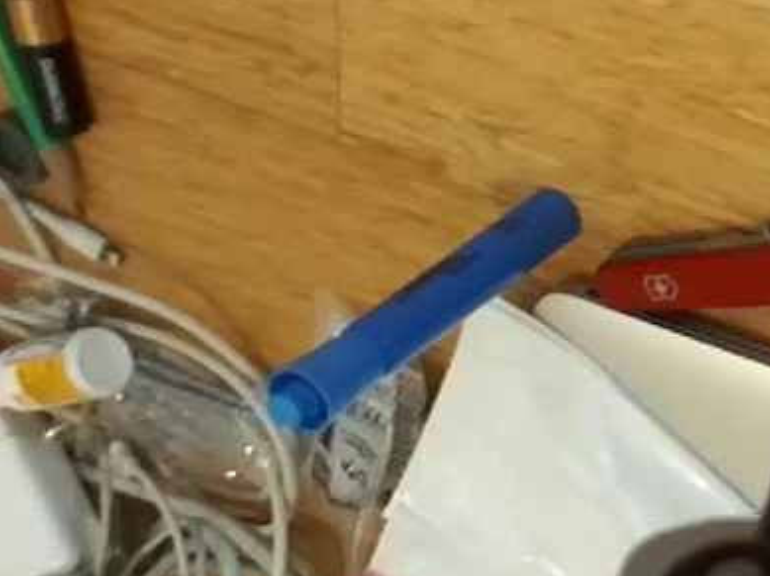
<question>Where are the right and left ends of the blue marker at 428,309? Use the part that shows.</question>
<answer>574,203 and 272,422</answer>
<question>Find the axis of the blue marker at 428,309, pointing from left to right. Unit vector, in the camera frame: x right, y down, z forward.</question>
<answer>x=0.58, y=-0.43, z=0.69</answer>
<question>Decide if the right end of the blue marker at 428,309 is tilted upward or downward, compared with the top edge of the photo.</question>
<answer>up</answer>
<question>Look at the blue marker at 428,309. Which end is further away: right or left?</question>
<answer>right</answer>
